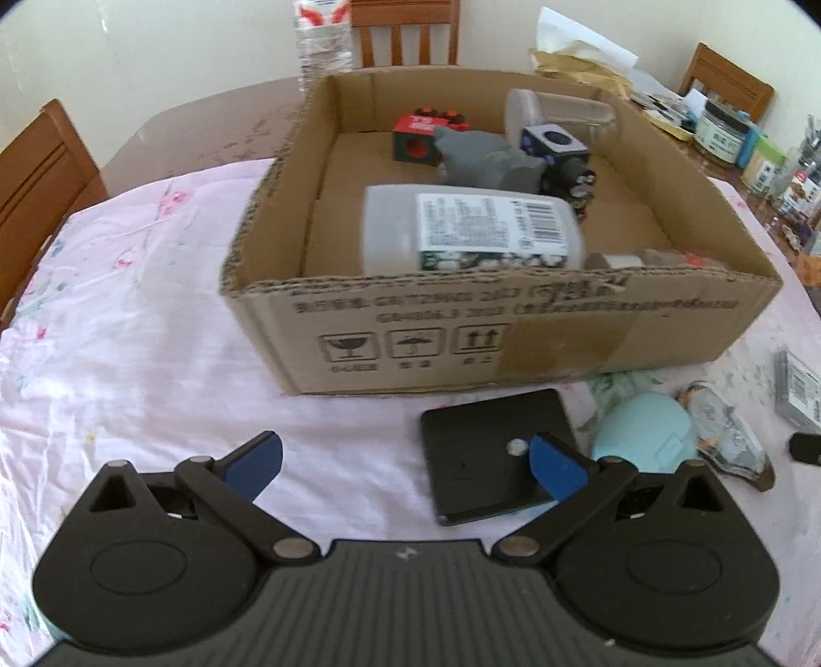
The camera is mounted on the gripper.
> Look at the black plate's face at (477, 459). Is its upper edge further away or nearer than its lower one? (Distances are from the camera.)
Further away
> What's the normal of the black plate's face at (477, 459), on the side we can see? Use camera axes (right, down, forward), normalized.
(-0.11, -0.58, -0.81)
